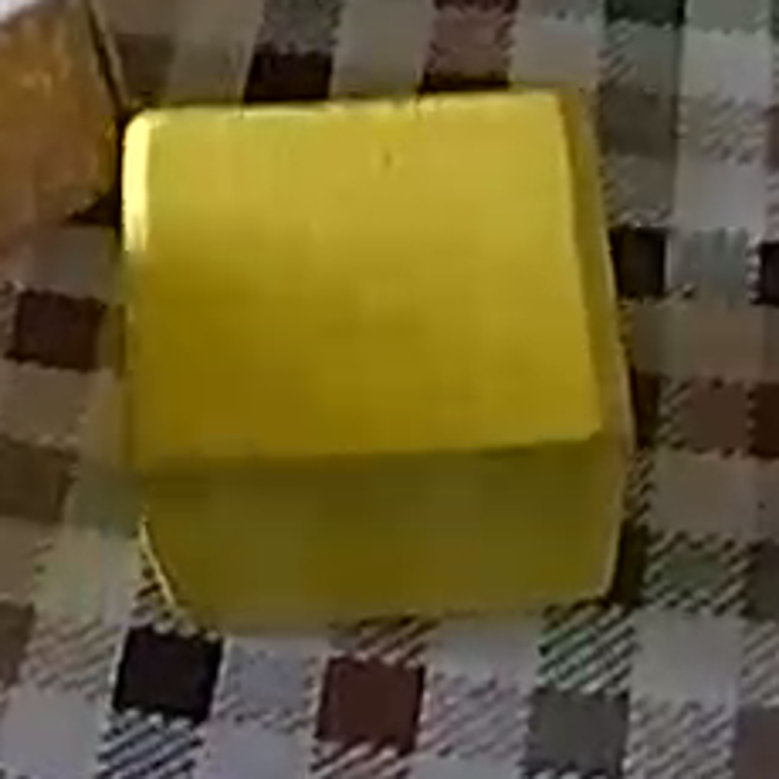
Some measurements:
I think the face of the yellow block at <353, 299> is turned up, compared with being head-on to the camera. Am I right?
yes
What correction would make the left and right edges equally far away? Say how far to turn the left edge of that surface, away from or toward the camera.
turn it 3° toward the camera
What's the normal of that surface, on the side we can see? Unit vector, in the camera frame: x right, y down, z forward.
[-0.03, -0.38, -0.93]
